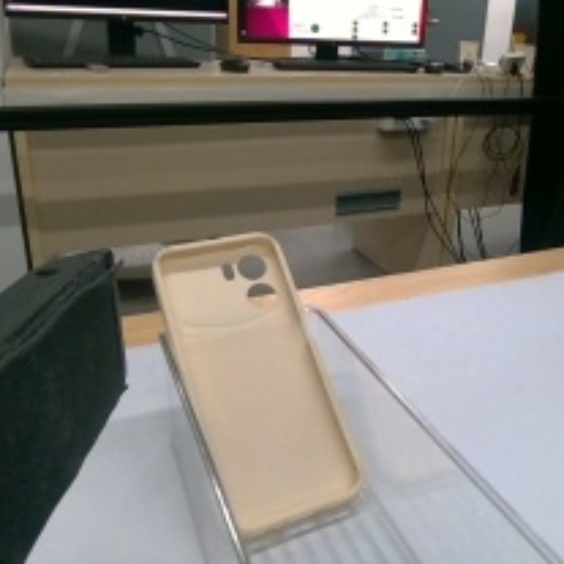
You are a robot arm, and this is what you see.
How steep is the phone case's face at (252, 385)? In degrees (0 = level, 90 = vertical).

39°

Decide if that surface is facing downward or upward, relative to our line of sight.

up

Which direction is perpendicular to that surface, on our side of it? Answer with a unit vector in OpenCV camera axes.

[0.13, -0.47, -0.88]

